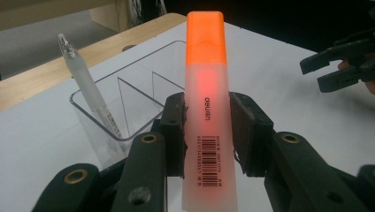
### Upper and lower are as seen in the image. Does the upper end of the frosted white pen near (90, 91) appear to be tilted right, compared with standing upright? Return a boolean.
false

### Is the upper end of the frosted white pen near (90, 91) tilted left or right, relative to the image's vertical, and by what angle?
left by 29°

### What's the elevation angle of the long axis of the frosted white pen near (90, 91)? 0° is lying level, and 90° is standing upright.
62°

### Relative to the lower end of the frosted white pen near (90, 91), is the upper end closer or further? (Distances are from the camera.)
closer

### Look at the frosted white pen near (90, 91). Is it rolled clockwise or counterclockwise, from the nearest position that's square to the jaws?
counterclockwise

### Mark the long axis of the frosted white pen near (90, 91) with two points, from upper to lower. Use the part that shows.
(59, 34) and (117, 139)

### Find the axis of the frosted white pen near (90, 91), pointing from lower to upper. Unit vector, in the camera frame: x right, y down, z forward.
(-0.29, -0.86, -0.42)

